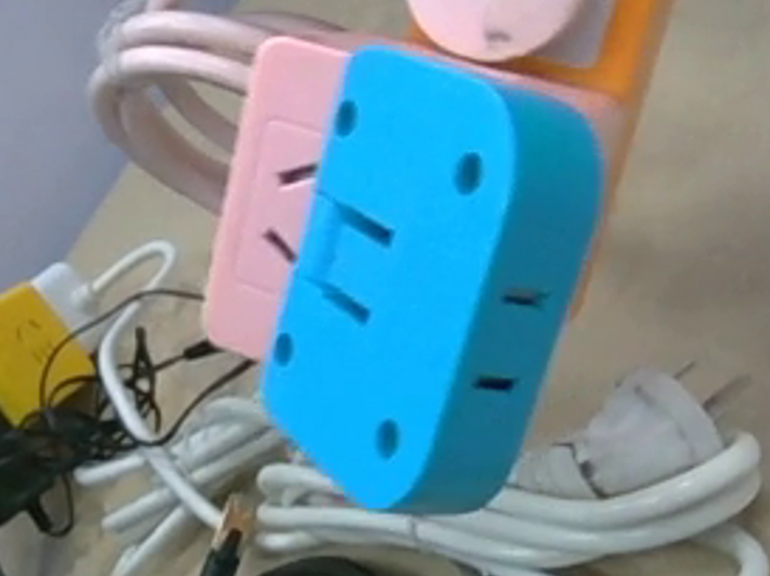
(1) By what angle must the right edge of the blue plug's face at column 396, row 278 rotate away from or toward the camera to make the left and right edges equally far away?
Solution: turn it away from the camera by 53°
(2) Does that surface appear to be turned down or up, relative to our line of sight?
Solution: up
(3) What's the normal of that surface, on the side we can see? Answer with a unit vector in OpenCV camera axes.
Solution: (-0.80, -0.10, -0.59)
